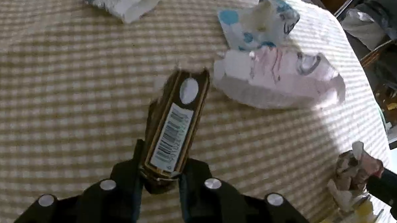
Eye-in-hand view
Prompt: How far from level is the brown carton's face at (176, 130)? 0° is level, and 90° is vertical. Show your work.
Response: Normal (right, down, forward): x=0.42, y=-0.40, z=-0.82
Up: x=0.31, y=-0.33, z=-0.89
Result: 8°

